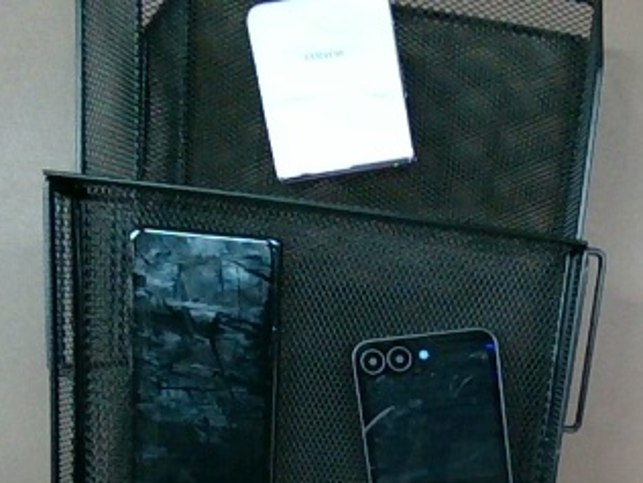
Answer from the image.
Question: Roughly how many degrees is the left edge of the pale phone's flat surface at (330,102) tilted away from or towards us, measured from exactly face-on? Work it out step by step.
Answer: Normal (right, down, forward): x=-0.07, y=0.25, z=-0.97
Result: 3° away

